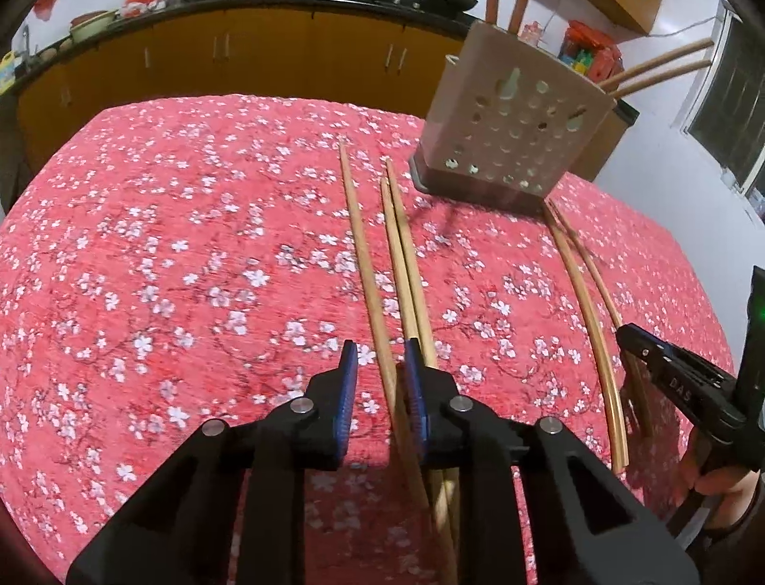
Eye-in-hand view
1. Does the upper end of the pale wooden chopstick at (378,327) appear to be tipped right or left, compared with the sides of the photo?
left
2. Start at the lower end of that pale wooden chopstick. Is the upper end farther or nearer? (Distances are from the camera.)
farther
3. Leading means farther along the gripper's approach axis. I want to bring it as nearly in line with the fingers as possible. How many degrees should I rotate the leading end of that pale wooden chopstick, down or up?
turn it down by 41 deg
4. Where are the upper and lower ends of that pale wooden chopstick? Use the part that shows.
(339,140) and (420,510)
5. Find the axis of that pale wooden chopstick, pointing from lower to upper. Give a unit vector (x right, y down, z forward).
[-0.20, -0.84, 0.50]
